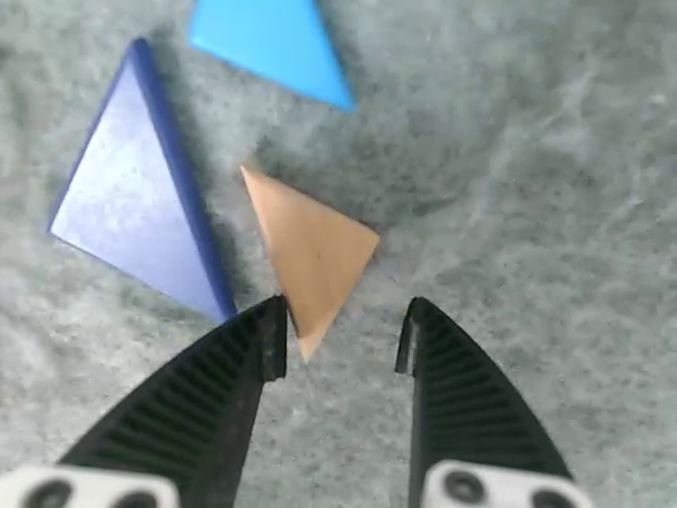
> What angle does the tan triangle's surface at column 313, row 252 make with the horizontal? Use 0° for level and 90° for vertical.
4 degrees
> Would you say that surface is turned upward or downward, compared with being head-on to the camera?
downward
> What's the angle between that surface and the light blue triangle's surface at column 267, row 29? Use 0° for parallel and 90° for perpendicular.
3 degrees
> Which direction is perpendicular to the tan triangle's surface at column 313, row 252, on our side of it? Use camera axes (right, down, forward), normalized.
[0.01, 0.41, -0.91]
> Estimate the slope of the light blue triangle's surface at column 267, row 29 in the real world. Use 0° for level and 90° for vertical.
2 degrees
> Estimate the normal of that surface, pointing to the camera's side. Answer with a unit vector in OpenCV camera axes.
[0.00, 0.45, -0.89]
